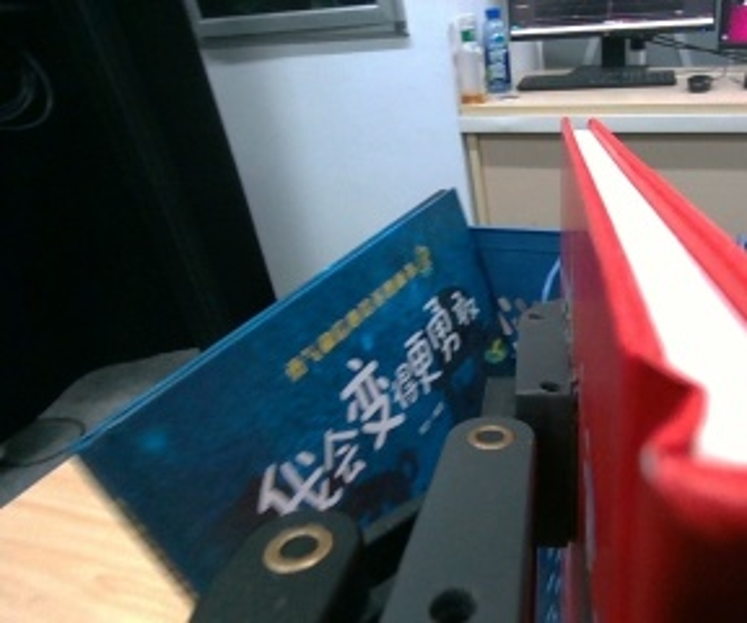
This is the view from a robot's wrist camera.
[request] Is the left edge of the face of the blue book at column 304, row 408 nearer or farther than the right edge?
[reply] Nearer
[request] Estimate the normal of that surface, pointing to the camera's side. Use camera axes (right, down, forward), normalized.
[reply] (0.75, -0.09, -0.65)
